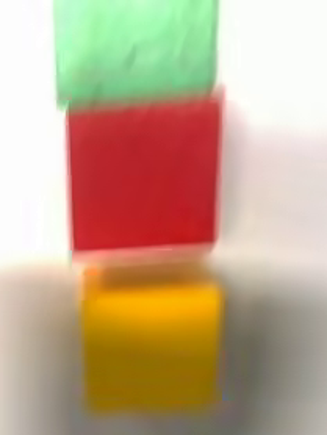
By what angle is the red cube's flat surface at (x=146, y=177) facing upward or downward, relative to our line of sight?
6 degrees downward.
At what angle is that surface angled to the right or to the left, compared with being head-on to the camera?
4 degrees to the right.
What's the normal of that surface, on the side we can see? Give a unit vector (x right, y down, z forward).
x=0.10, y=0.17, z=-0.98
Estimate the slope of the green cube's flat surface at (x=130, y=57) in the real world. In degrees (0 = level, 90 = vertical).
2 degrees.
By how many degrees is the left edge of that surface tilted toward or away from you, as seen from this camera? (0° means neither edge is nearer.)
2 degrees toward me.
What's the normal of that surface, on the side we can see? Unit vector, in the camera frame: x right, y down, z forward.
x=0.09, y=0.17, z=-0.98
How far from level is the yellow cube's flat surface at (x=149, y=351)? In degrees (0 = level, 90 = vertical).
3 degrees.
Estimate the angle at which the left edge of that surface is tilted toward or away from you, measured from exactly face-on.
4 degrees toward me.
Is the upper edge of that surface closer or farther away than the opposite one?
Closer.
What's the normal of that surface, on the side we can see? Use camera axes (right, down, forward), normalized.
x=0.09, y=0.15, z=-0.98
